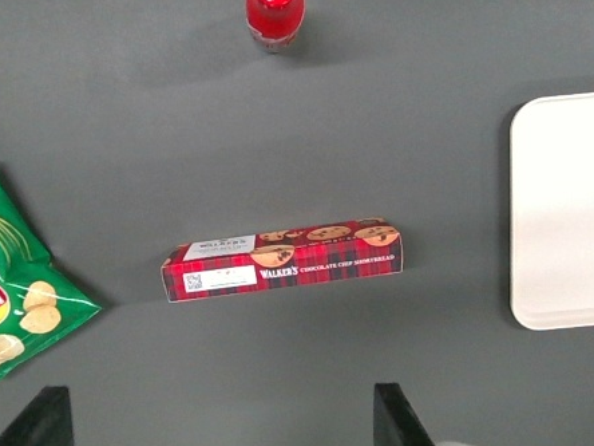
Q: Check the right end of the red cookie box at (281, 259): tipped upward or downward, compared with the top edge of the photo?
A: Up
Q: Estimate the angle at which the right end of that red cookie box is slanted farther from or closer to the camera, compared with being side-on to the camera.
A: Farther by 3 deg
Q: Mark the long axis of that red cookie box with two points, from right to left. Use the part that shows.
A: (401, 240) and (162, 277)
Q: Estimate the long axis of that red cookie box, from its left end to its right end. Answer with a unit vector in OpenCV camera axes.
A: (0.98, -0.15, 0.10)
